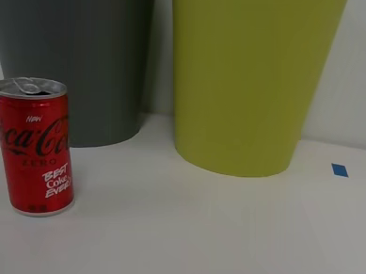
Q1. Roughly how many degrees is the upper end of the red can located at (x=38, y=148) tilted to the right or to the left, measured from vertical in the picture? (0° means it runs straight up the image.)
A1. 1° to the left

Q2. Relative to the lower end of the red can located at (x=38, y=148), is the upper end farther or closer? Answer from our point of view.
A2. closer

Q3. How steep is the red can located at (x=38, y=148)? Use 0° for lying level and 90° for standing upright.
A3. 85°

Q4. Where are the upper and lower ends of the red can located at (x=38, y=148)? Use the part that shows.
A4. (x=38, y=78) and (x=39, y=215)

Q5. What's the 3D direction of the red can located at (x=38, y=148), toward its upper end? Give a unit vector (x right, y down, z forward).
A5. x=0.17, y=-0.93, z=-0.32

